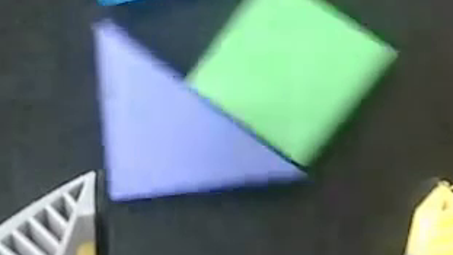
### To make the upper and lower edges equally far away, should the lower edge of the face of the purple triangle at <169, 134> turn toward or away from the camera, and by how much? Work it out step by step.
Normal (right, down, forward): (-0.09, -0.12, -0.99)
Result: Turn it 6 deg away from the camera.

